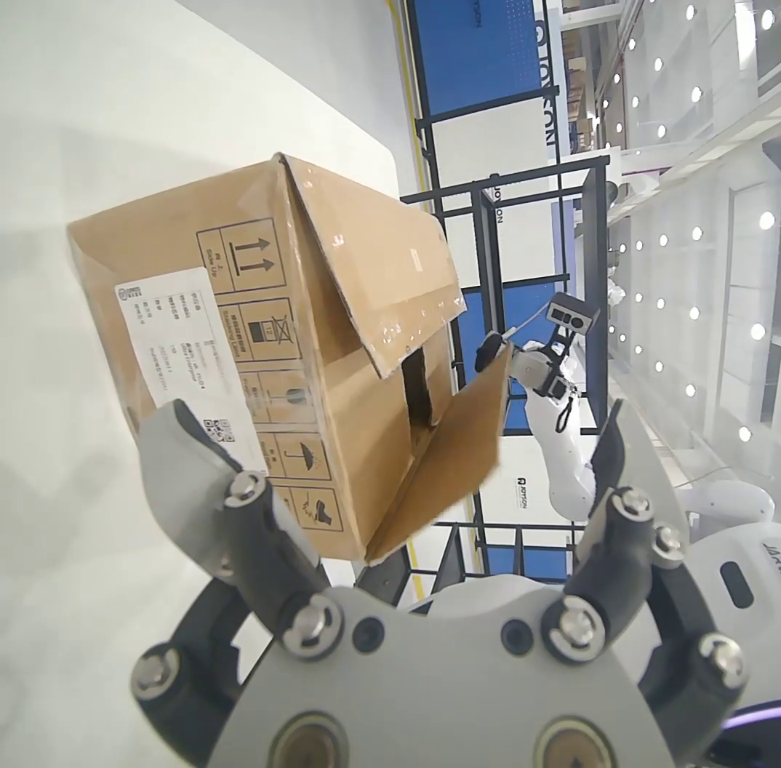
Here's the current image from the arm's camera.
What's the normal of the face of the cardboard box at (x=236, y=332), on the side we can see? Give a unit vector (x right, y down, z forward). x=-0.32, y=0.32, z=-0.89
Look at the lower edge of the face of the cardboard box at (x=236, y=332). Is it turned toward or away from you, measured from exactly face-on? away
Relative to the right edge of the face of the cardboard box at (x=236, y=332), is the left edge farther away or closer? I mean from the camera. farther away
